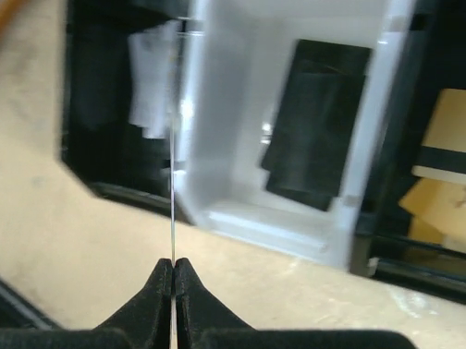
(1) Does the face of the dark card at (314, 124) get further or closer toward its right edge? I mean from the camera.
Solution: Closer
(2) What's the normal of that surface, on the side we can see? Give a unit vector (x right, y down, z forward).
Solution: (-0.41, 0.07, -0.91)
